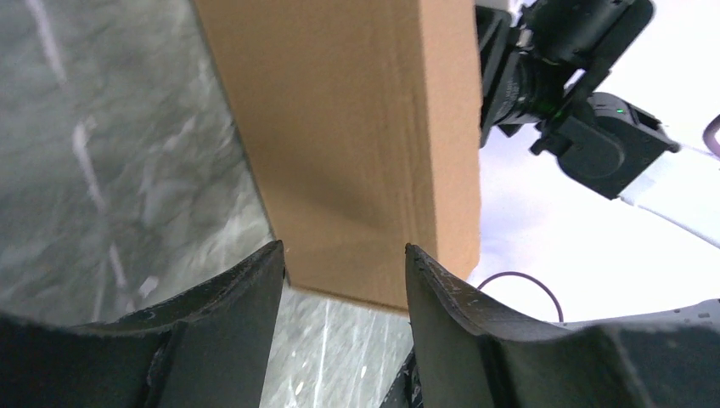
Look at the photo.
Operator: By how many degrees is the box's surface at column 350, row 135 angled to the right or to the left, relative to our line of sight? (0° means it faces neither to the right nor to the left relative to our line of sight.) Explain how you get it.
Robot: Normal (right, down, forward): x=-0.41, y=0.51, z=-0.76
Result: 27° left
